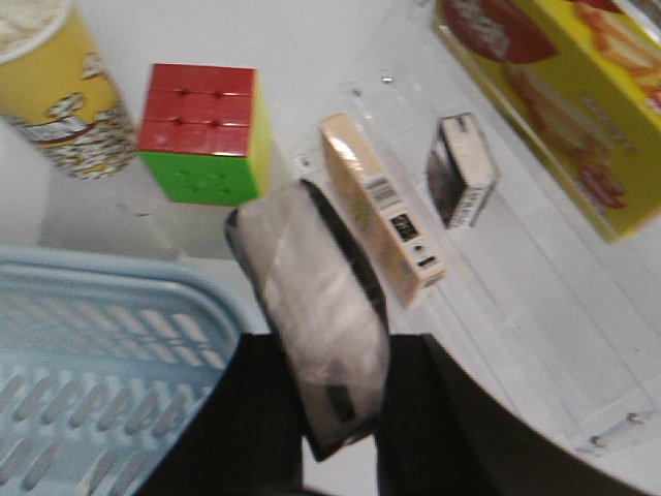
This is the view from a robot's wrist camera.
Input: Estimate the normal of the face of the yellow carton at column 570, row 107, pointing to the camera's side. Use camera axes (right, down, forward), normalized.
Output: x=-0.87, y=0.46, z=-0.18
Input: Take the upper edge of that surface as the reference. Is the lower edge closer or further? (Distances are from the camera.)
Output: Further.
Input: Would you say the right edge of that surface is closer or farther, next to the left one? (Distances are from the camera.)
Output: Closer.
